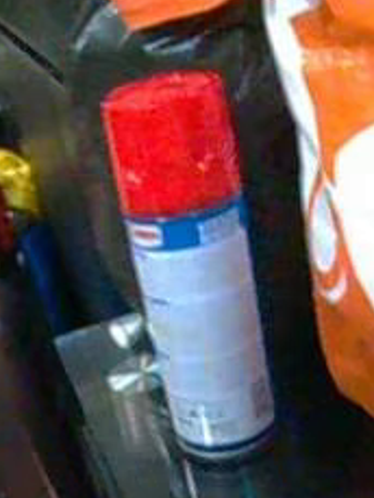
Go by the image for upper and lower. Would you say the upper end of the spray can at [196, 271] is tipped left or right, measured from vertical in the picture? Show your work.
Ends: upper [154, 77]; lower [234, 452]
Result: Left
